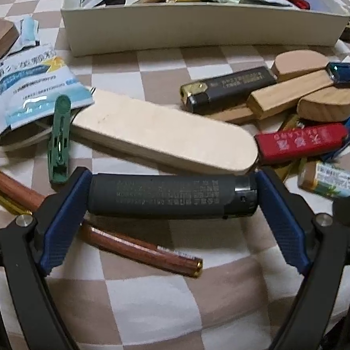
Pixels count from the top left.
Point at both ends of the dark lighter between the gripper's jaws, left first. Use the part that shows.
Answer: (87, 194) and (258, 194)
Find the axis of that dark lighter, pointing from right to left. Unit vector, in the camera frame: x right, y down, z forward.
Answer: [-1.00, 0.00, 0.01]
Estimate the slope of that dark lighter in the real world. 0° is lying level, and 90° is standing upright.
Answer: 5°.
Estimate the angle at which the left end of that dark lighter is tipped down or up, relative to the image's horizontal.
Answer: 0°.
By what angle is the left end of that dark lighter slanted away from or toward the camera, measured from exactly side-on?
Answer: Away from the camera by 1°.
